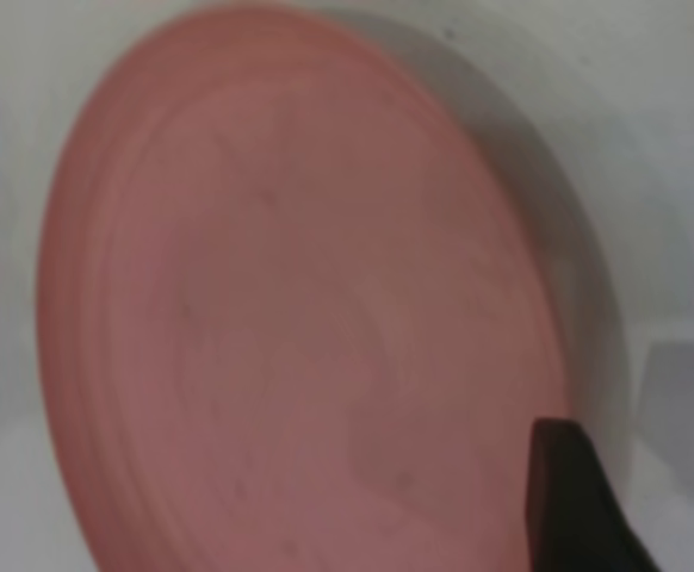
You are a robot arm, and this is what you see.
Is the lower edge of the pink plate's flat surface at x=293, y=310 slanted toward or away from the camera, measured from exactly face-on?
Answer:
Away from the camera
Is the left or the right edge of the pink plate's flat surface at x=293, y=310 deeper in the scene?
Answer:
The left edge
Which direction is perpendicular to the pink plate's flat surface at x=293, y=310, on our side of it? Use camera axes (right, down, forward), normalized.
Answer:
(-0.62, 0.10, -0.78)
